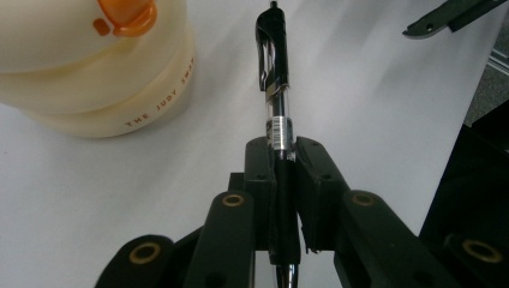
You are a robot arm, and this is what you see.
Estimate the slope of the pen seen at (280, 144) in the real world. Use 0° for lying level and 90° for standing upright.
5 deg
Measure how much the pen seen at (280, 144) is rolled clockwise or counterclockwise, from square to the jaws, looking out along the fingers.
2 deg counterclockwise
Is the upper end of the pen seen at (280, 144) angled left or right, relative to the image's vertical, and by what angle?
4 deg left
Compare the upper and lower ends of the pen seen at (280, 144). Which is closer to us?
the lower end
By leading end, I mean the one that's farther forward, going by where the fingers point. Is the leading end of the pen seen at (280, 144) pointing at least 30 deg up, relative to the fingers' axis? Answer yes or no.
yes
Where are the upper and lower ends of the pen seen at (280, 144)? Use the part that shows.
(270, 1) and (289, 287)
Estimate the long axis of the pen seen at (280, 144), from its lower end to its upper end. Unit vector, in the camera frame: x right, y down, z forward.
(-0.02, -0.93, 0.37)
